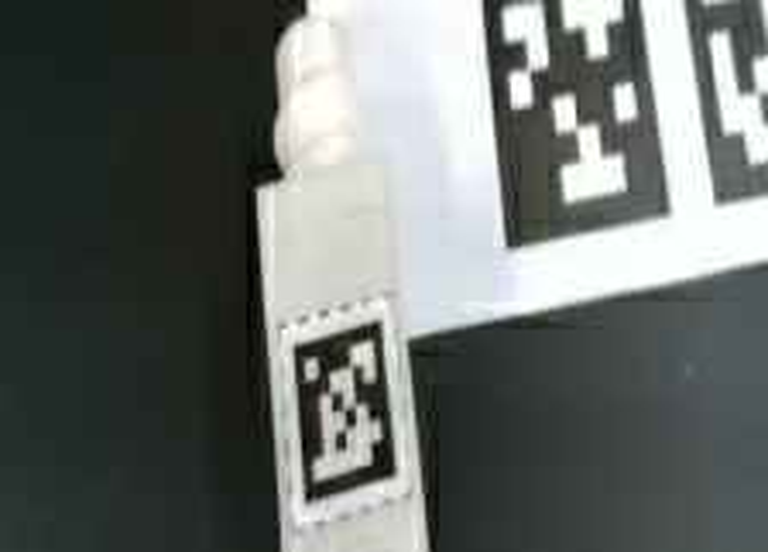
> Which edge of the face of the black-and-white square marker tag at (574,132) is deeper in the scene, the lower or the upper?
The upper edge
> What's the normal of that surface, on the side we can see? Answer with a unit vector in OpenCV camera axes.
x=0.00, y=-0.31, z=-0.95
